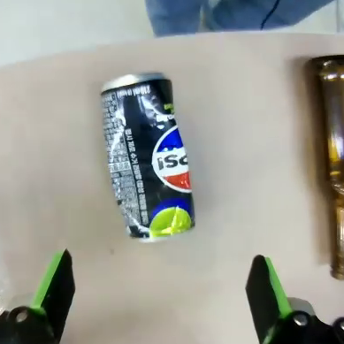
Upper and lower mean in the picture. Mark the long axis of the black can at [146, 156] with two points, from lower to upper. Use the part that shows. [159, 238] and [132, 74]
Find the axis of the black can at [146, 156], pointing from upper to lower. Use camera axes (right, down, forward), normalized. x=0.15, y=0.98, z=0.14
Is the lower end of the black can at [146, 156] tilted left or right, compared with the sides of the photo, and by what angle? 9° right
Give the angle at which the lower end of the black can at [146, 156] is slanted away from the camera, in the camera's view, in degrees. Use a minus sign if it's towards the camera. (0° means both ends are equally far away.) 5
